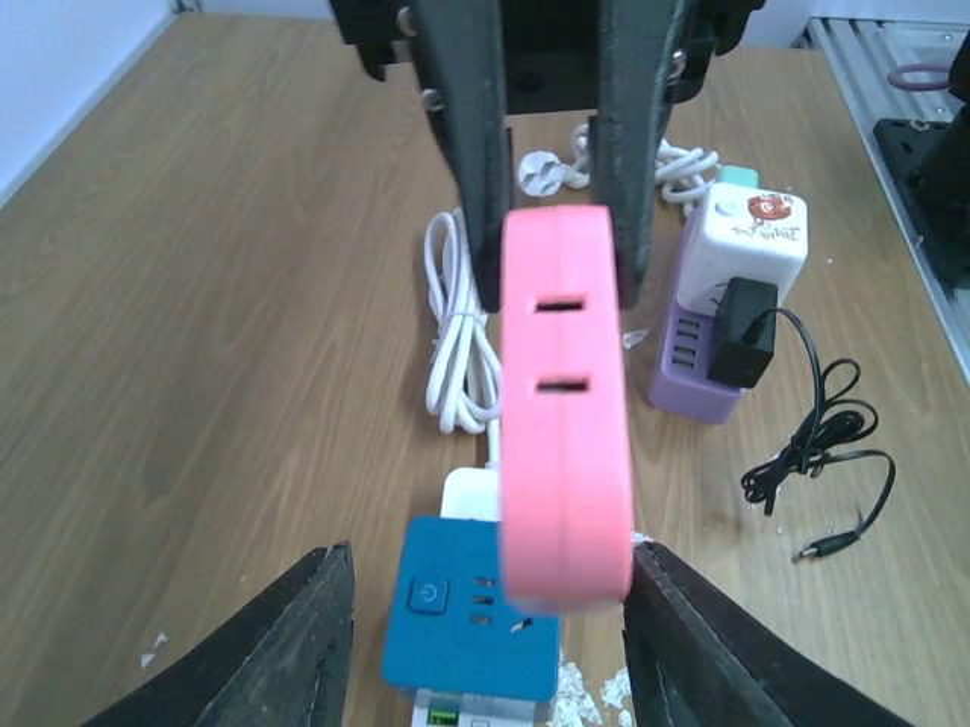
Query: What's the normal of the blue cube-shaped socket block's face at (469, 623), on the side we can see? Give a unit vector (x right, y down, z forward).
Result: [-0.07, -0.59, -0.80]
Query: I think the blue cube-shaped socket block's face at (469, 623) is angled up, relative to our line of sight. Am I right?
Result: yes
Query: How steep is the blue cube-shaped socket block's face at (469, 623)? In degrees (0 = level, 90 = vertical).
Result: 5 degrees
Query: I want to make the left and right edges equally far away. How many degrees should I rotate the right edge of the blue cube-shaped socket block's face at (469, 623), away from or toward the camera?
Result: turn it 6 degrees away from the camera
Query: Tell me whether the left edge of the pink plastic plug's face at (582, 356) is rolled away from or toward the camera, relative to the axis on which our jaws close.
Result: away from the camera
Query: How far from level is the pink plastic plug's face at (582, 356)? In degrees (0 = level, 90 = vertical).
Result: 14 degrees
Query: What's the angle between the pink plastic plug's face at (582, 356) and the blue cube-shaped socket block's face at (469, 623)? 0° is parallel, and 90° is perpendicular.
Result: 11 degrees
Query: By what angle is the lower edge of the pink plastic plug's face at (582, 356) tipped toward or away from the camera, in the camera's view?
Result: 27 degrees toward the camera
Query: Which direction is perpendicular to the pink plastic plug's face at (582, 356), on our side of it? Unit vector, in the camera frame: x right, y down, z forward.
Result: [-0.16, -0.44, -0.88]
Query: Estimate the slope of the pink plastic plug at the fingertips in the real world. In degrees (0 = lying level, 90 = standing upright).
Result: 11 degrees
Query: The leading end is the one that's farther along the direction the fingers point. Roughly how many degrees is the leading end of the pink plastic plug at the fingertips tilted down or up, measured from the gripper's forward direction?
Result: 40 degrees up
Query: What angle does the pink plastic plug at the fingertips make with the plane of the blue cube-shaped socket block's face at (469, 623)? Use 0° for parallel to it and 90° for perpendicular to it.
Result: 12 degrees
